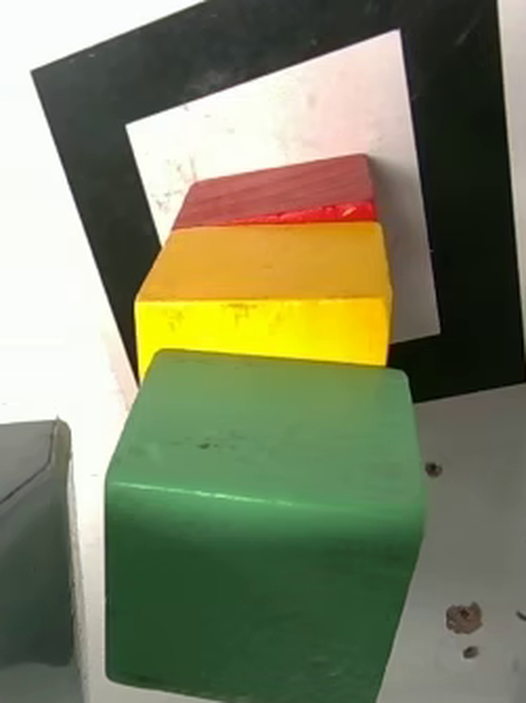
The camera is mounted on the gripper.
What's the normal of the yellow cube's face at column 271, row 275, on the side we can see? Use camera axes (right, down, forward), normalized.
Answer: (-0.02, -0.90, -0.43)
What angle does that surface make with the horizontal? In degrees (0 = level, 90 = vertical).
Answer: 89°.
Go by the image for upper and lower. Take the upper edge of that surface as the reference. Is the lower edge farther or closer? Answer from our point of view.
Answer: Closer.
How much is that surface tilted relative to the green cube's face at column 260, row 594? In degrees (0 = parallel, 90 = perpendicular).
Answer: 86°.
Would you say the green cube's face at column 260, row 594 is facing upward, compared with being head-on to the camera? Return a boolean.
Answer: False
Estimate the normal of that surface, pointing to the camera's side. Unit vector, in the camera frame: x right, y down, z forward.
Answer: (-0.10, 0.37, -0.93)
